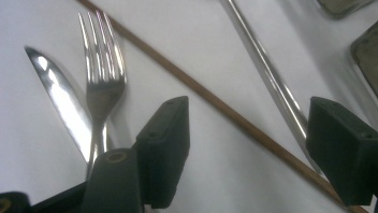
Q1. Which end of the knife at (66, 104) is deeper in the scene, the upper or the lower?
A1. The upper end.

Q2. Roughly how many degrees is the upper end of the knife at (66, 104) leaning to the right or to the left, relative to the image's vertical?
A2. 28 deg to the left.

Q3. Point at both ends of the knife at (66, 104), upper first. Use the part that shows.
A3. (35, 44) and (94, 158)

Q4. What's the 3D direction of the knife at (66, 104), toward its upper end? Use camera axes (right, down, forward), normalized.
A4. (-0.52, -0.82, 0.23)

